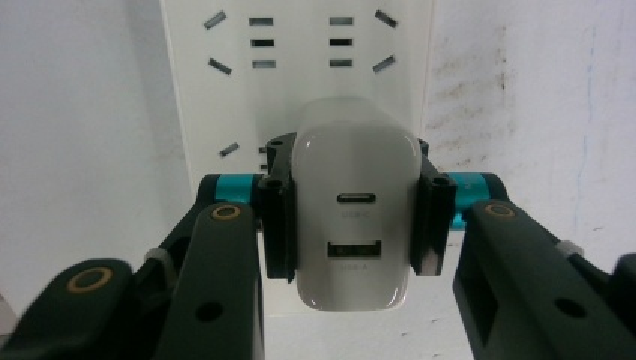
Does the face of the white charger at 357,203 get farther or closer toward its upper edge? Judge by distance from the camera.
closer

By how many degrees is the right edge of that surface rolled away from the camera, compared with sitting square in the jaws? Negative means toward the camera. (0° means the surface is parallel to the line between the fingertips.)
1

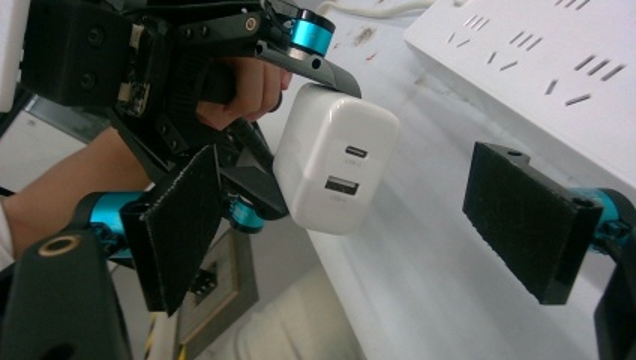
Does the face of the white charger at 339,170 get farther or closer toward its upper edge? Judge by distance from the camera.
closer

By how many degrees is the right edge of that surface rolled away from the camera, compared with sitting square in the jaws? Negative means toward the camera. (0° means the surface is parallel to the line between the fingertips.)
7

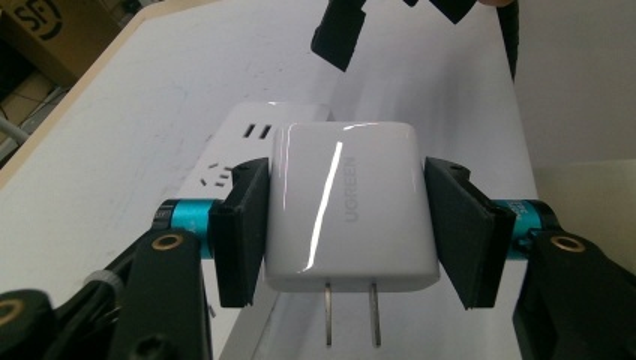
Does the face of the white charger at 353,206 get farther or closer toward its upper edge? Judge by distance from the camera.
farther

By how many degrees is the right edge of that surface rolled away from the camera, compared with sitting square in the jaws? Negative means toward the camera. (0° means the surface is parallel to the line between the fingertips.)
-1

